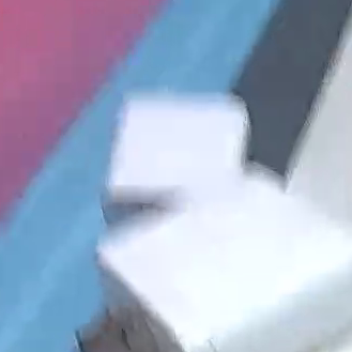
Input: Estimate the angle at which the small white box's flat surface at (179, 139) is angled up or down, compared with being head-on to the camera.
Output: up by 46 deg
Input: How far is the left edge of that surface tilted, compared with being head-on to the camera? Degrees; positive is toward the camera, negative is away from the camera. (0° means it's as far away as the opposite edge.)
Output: -1
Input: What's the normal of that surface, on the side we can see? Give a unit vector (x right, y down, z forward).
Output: x=-0.02, y=-0.68, z=-0.73
